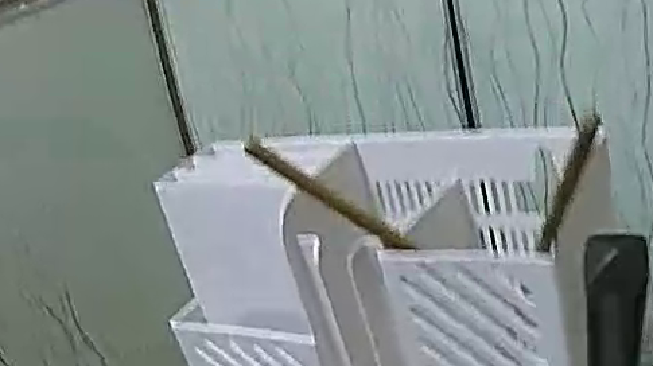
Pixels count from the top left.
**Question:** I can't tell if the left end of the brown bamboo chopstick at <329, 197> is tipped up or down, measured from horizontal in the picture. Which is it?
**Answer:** Up.

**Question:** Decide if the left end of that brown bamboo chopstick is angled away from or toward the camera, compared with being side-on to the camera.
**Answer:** Toward.

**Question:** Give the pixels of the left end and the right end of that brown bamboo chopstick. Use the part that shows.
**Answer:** <243, 143> and <415, 251>

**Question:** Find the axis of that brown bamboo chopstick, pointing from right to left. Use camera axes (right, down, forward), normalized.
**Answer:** x=-0.79, y=-0.50, z=-0.35

